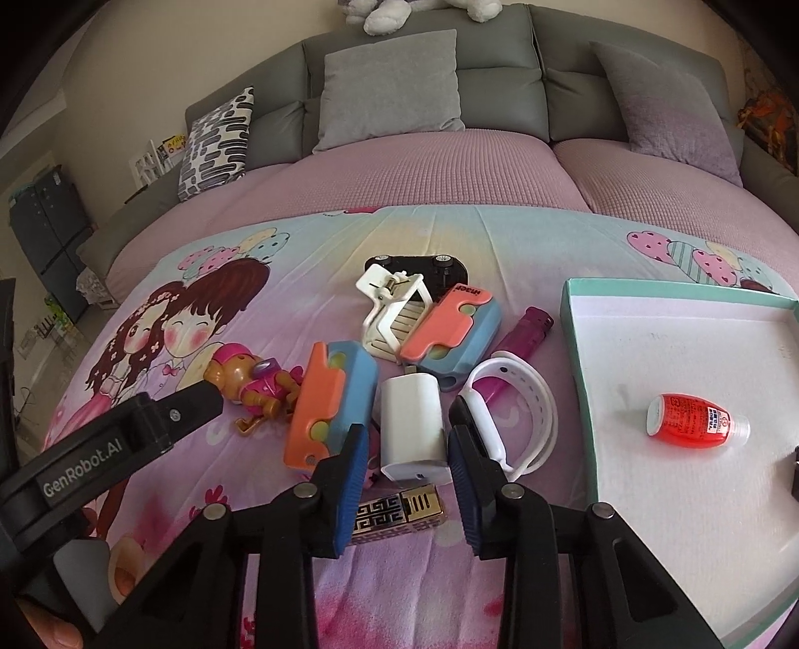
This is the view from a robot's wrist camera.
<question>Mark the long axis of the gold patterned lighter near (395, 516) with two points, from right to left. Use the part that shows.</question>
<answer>(442, 500) and (347, 528)</answer>
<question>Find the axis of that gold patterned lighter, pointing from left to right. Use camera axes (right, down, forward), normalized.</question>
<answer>x=0.94, y=-0.33, z=0.05</answer>
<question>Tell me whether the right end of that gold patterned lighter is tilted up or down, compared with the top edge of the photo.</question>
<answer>Up.</answer>
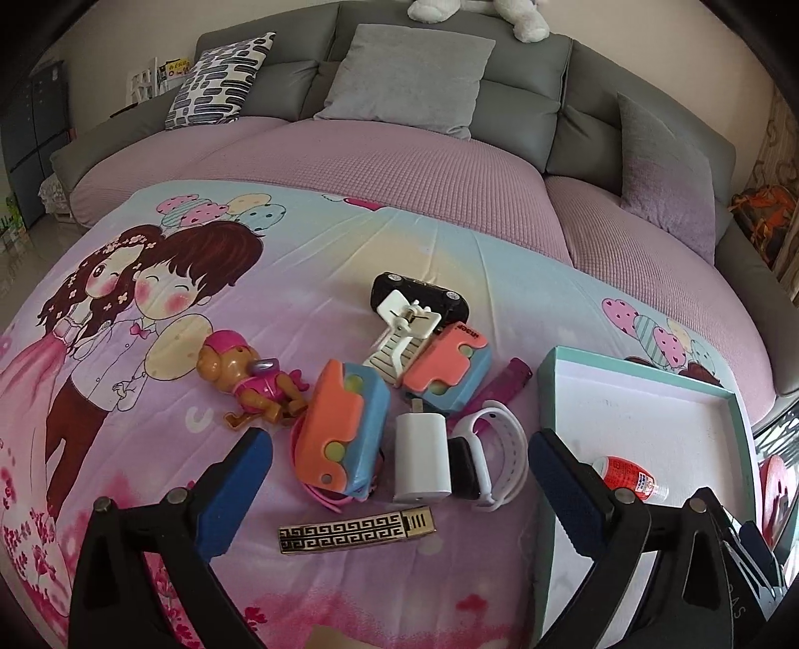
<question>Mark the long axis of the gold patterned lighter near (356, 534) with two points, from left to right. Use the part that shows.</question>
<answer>(278, 540) and (433, 519)</answer>
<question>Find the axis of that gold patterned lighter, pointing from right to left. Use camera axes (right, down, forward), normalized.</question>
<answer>x=-0.97, y=0.08, z=-0.23</answer>
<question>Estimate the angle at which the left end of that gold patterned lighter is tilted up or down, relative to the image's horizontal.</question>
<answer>Down by 8°.</answer>
